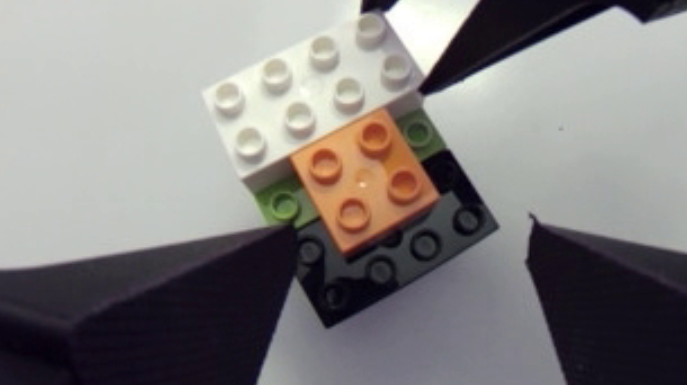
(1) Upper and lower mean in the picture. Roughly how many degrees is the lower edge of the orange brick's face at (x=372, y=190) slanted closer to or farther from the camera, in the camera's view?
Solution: 13° closer to the camera
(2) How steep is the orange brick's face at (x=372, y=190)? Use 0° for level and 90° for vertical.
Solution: 3°
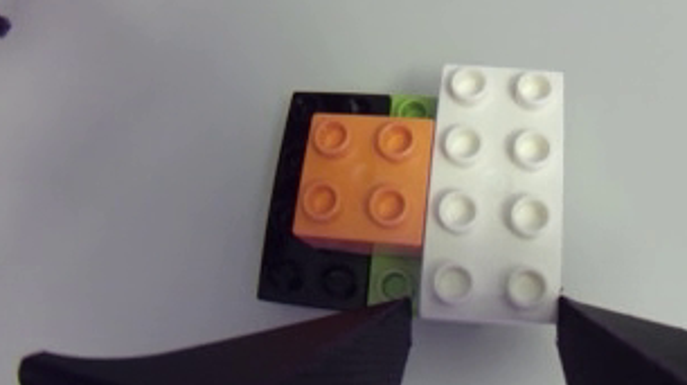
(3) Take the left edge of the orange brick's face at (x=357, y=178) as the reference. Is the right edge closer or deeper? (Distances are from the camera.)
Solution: closer
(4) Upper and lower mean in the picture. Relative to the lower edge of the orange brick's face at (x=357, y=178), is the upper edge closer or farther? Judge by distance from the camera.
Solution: farther
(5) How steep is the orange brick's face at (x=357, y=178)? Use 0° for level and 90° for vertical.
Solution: 0°
